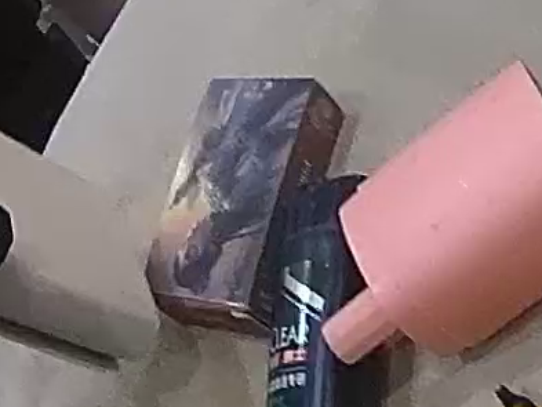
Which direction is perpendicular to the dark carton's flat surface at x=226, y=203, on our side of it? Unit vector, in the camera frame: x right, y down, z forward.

x=-0.56, y=-0.46, z=-0.69

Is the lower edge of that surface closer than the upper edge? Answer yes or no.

yes

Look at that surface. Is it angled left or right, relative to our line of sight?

left

